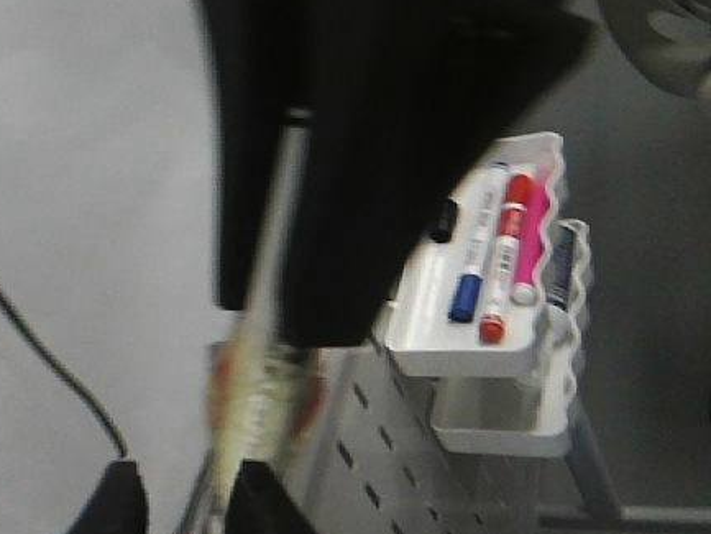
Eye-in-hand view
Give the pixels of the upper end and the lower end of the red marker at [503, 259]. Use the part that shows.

[520, 174] and [487, 343]

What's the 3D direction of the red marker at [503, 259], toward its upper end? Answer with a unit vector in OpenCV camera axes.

(0.24, -0.71, 0.66)

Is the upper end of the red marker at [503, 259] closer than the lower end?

No.

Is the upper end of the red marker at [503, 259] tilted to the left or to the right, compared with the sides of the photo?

To the right.

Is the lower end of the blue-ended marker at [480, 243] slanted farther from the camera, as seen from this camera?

No.

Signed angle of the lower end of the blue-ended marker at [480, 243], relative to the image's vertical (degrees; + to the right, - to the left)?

-14

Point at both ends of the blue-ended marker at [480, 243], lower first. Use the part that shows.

[460, 322] and [500, 161]

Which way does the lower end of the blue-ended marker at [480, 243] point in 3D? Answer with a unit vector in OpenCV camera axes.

(-0.25, 0.70, -0.67)

